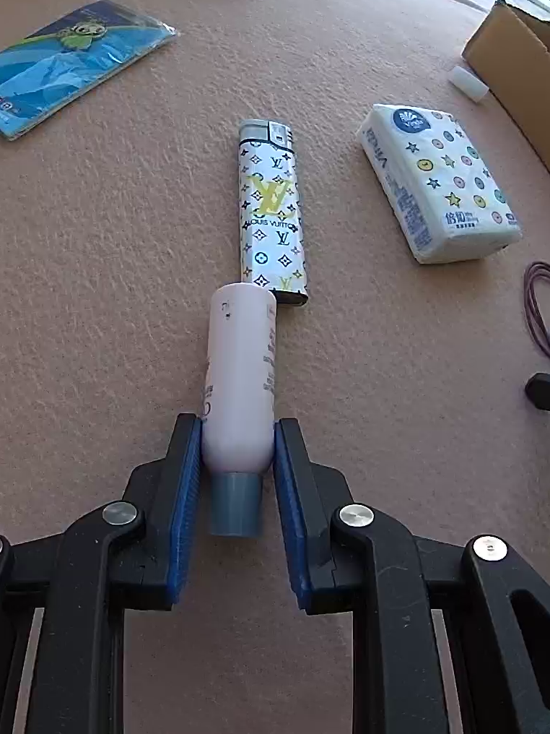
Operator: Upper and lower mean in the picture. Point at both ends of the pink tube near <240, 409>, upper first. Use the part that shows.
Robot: <246, 282> and <233, 536>
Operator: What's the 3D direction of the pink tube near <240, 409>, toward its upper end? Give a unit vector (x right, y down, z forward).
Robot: [0.02, -0.94, 0.35]
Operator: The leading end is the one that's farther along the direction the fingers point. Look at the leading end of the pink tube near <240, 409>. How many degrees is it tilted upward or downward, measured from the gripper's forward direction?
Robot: Upward by 47°.
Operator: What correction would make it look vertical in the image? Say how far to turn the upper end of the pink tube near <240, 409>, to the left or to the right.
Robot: Turn it to the left by 3°.
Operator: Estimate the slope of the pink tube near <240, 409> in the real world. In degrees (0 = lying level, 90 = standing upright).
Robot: 3°.
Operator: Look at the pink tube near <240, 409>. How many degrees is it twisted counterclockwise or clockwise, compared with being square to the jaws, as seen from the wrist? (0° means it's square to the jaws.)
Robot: Clockwise by 4°.
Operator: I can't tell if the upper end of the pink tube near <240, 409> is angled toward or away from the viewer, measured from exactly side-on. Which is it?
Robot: Away from the viewer.
